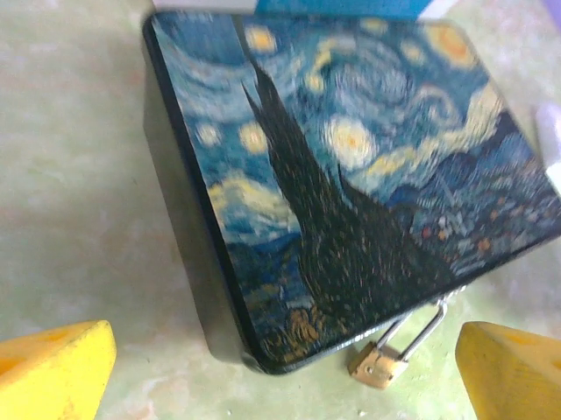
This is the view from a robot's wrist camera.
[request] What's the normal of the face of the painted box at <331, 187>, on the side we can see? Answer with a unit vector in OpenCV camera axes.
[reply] x=0.36, y=-0.34, z=-0.87
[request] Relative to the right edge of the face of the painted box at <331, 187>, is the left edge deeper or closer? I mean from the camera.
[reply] Closer.
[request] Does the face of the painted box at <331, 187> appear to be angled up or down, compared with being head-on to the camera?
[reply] Up.
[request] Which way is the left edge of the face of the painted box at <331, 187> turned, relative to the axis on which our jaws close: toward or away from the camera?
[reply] Toward.
